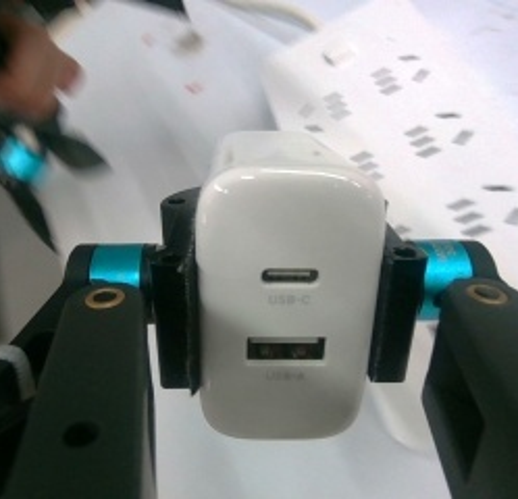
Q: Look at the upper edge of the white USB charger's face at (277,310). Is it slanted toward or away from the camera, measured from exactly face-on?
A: Toward the camera.
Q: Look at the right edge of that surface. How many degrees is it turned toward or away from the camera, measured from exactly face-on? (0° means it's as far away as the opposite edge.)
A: 3 degrees away from the camera.
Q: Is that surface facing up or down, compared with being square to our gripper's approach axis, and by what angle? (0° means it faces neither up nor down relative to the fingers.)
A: 2 degrees down.
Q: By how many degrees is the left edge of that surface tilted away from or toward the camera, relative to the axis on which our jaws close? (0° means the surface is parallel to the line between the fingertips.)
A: 3 degrees away from the camera.
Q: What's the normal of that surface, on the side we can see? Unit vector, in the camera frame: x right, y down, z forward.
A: (0.01, 0.34, -0.94)
